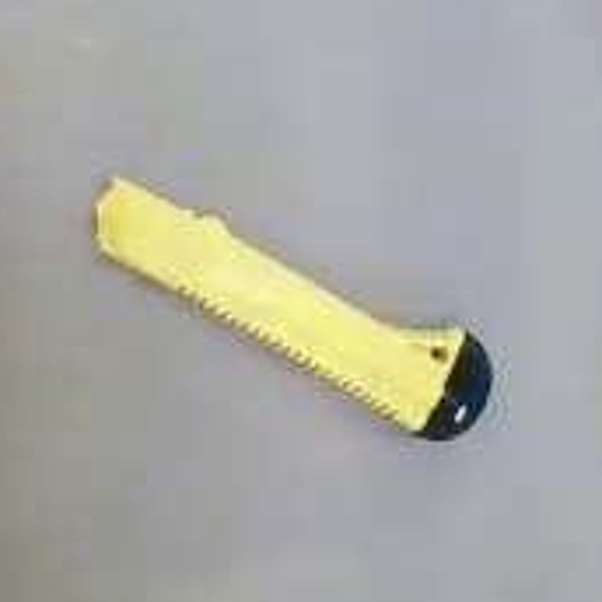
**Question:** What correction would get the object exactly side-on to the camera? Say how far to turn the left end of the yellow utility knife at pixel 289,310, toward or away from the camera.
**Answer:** Turn it away from the camera by 23°.

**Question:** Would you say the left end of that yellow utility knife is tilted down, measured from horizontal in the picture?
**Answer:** No.

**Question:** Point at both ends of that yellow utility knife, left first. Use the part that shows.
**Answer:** 95,214 and 478,417

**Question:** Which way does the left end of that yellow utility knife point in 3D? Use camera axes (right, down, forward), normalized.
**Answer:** (-0.83, -0.40, -0.38)

